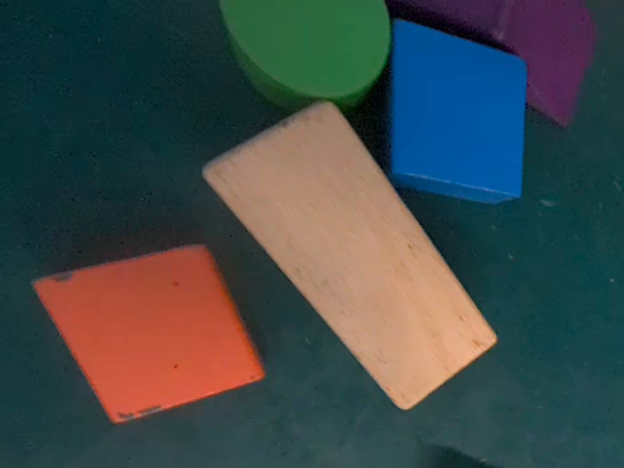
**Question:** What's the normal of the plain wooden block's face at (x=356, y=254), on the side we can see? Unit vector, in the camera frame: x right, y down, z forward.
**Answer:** [-0.03, 0.01, -1.00]

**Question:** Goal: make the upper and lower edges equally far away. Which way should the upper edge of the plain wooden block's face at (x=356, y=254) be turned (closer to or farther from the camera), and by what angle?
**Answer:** Turn it farther from the camera by 2 degrees.

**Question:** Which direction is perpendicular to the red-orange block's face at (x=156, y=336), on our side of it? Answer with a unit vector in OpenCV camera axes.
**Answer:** [-0.03, 0.00, -1.00]

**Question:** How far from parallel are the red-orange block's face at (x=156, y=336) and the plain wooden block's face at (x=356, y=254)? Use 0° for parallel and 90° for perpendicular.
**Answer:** 1 degree.

